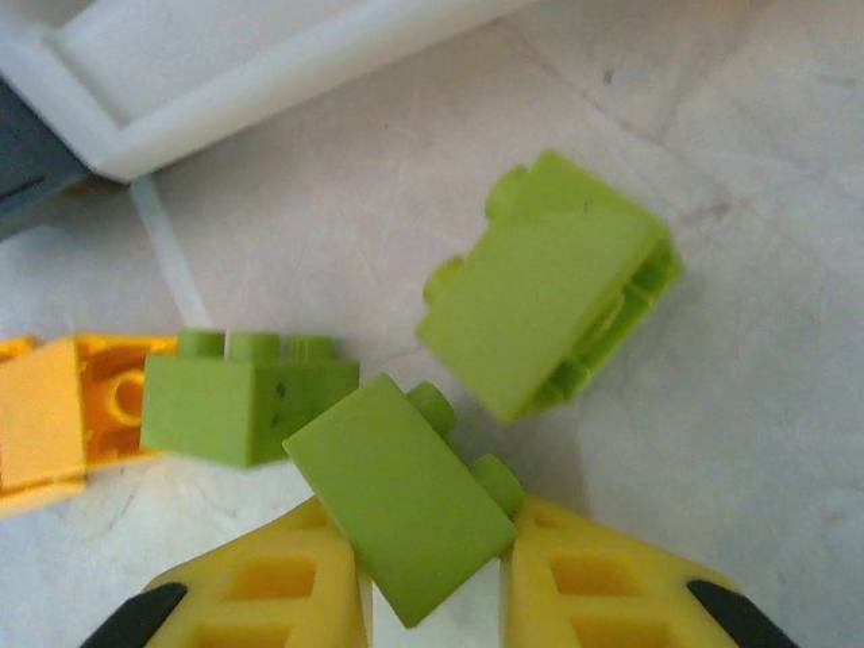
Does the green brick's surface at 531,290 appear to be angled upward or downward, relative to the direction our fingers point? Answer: up
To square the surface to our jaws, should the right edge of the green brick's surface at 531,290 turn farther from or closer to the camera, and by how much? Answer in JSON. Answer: {"turn": "farther", "degrees": 29}
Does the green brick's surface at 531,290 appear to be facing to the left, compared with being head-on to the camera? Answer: yep
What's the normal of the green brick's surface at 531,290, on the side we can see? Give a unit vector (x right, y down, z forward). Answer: (-0.48, -0.06, -0.87)
